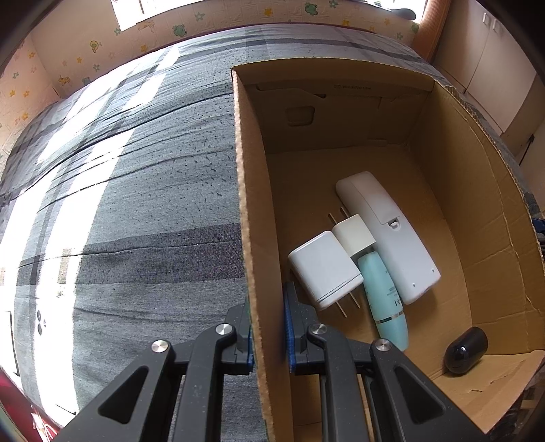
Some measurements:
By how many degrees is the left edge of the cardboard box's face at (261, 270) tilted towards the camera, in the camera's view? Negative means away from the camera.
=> 72
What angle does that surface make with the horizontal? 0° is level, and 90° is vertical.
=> 76 degrees
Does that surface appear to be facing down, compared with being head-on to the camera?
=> no
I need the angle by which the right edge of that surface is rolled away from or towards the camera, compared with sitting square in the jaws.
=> away by 71 degrees
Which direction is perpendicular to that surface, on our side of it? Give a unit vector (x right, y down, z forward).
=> [0.95, -0.22, -0.21]
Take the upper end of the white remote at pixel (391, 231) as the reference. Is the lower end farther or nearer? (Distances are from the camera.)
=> nearer
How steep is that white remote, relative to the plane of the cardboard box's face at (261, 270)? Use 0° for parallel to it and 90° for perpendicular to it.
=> 16 degrees
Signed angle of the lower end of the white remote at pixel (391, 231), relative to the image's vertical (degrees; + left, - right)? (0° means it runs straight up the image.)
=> -32
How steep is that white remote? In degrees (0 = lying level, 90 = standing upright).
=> 3 degrees
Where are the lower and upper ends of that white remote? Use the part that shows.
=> (425, 294) and (349, 172)
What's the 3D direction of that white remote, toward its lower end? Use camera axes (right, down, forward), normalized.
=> [0.37, 0.80, -0.48]
